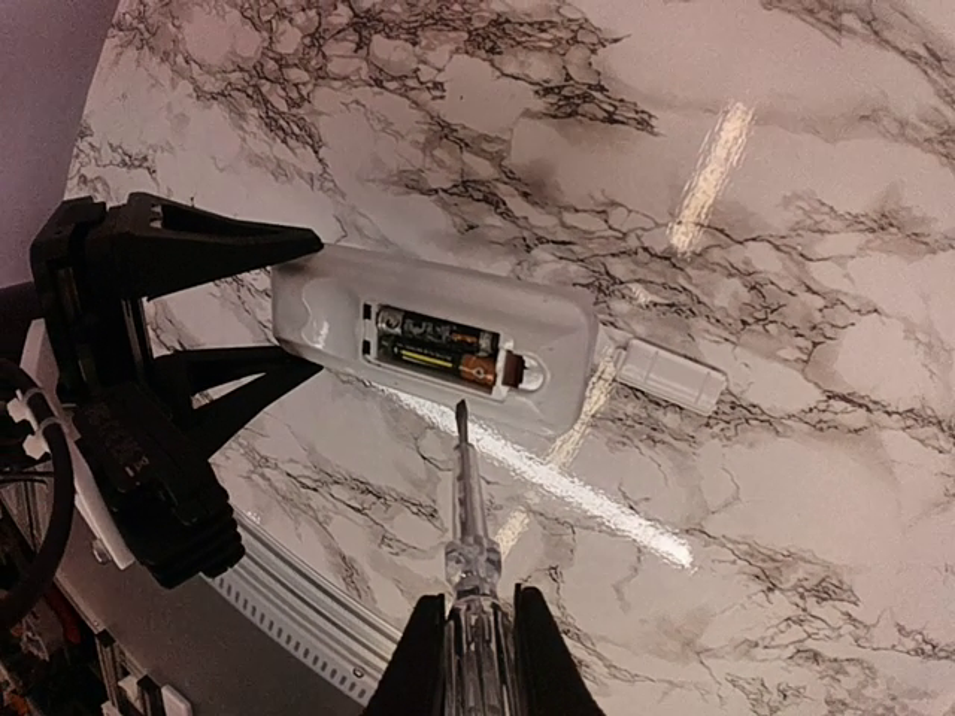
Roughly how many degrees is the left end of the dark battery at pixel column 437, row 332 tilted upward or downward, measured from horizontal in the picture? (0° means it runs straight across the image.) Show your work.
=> Ends: left column 376, row 317; right column 497, row 347
Result: upward by 14°
